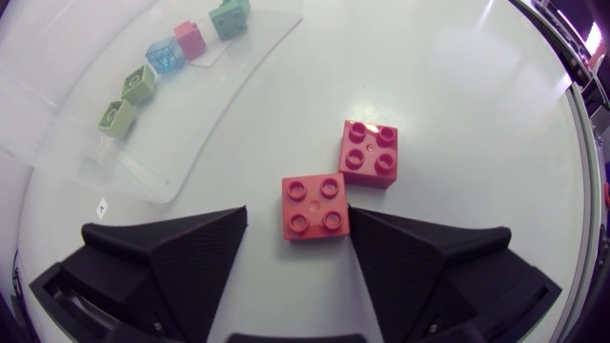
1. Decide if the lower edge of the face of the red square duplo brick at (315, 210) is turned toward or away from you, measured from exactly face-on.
Toward.
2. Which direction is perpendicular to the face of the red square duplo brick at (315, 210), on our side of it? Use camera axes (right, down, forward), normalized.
[-0.04, -0.32, -0.95]
